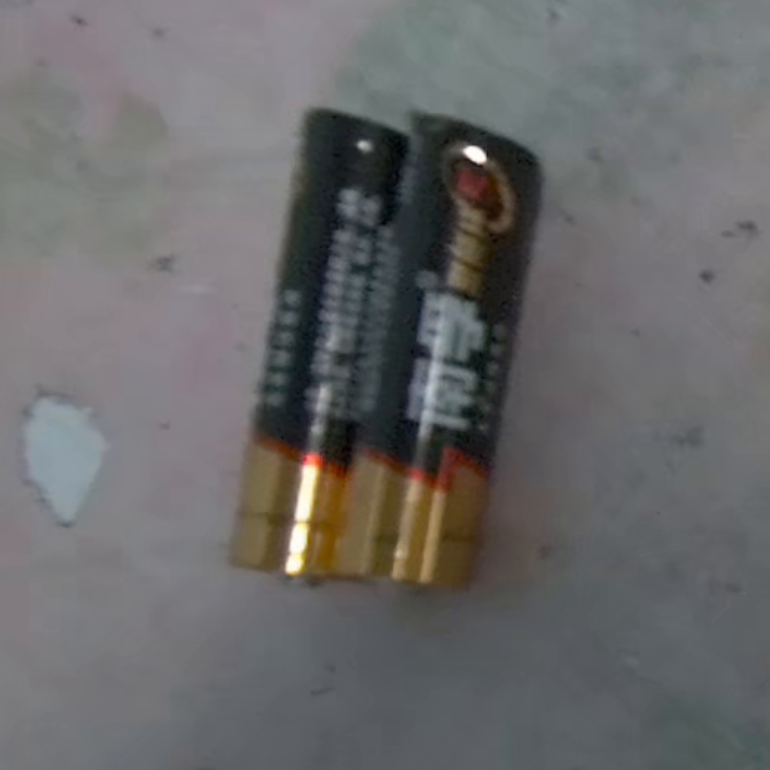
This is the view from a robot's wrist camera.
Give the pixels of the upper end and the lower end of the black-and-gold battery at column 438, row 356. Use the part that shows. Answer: column 480, row 128 and column 396, row 582
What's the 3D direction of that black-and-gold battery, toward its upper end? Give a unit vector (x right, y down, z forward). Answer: (0.20, -0.97, 0.10)
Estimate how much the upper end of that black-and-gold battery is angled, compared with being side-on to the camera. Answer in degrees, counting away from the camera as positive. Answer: 7
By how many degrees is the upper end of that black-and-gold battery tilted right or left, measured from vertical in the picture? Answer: Right by 10 degrees
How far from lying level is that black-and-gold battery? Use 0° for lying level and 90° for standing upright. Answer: 2 degrees
